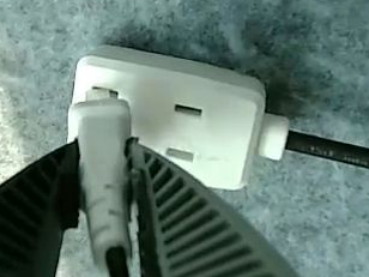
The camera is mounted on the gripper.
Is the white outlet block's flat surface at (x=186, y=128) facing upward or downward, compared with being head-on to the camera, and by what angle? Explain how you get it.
Normal (right, down, forward): [-0.03, 0.50, -0.87]
Result: 29 degrees down
